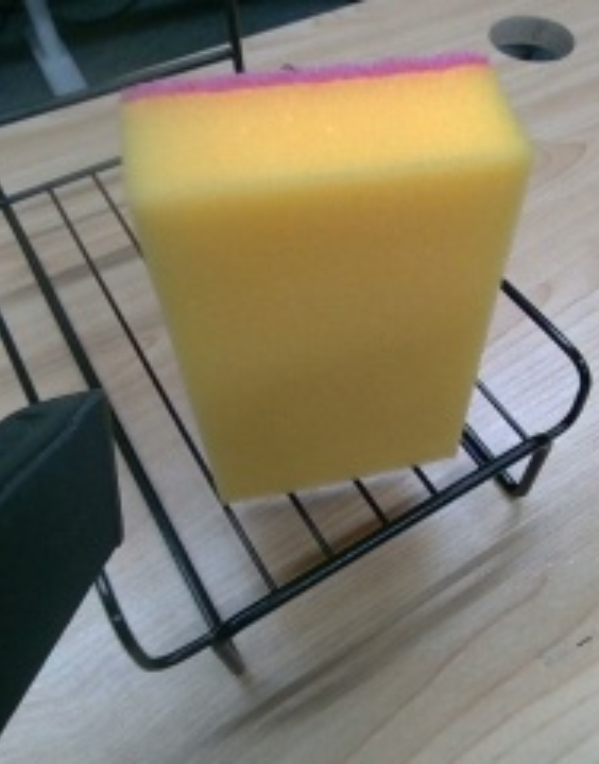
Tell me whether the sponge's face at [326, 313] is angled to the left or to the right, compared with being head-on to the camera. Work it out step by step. Normal (right, down, forward): [0.18, 0.78, -0.59]
Result: to the right
